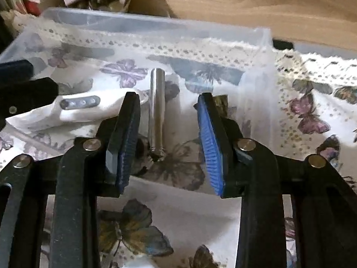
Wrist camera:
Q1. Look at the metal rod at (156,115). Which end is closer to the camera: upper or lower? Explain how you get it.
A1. Ends: upper (158,68); lower (155,161)
Axis, lower to upper (right, down, forward): x=-0.04, y=-0.88, z=0.48
Result: Lower.

